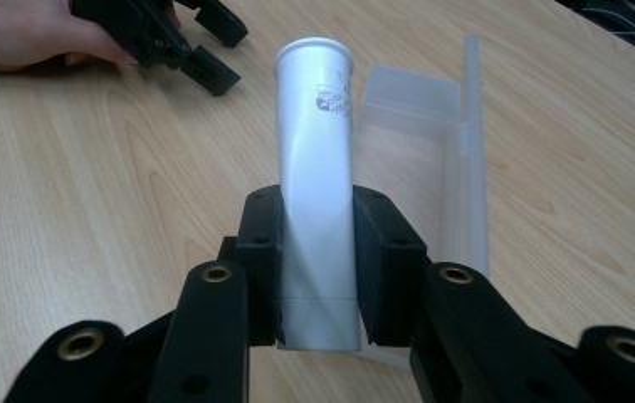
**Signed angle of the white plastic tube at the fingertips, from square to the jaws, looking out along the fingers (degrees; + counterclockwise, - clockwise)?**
0

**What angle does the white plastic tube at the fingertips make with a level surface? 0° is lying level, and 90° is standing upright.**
15°.

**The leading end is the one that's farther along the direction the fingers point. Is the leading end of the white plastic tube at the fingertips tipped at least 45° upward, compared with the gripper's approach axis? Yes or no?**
Yes.

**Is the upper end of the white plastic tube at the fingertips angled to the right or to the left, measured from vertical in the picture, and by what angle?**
Left by 2°.

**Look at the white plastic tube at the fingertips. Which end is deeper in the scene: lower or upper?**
Upper.

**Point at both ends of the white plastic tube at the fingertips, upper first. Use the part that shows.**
(312, 37) and (322, 350)

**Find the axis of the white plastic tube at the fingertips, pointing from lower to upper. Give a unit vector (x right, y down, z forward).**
[-0.03, -0.95, 0.31]

